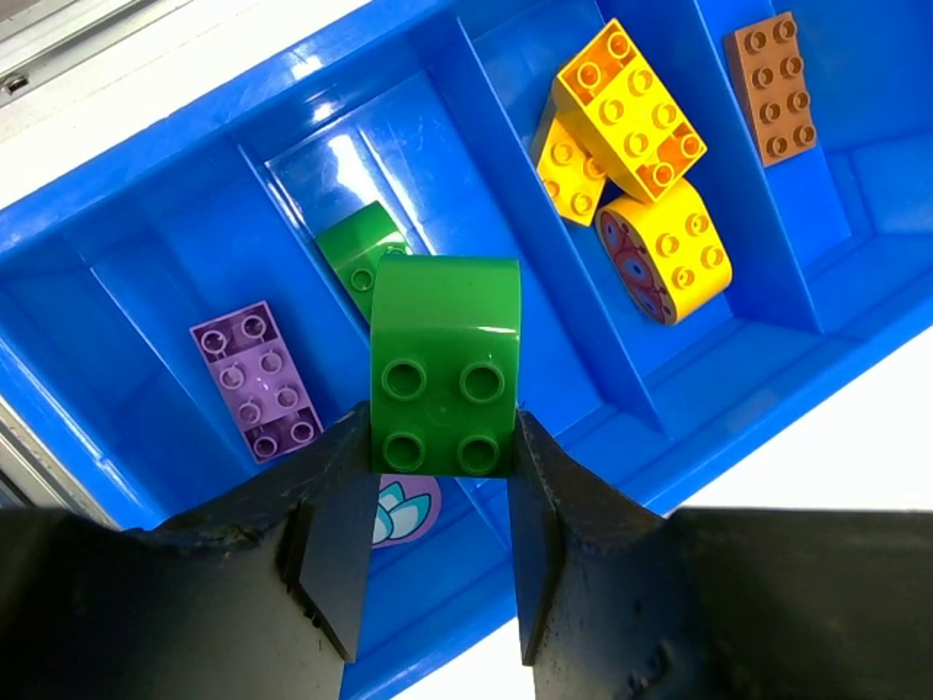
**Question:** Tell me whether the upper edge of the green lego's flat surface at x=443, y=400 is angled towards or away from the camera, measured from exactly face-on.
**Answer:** towards

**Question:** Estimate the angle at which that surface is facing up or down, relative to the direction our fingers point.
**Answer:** up by 38°

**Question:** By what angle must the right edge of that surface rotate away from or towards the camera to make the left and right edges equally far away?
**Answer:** turn it away from the camera by 2°

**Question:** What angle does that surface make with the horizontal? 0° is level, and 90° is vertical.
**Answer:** 13°

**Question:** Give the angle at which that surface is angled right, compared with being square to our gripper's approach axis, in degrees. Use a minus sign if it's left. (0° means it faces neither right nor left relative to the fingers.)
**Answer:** 1

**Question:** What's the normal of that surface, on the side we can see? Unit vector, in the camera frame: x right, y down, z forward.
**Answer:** (0.00, 0.21, -0.98)

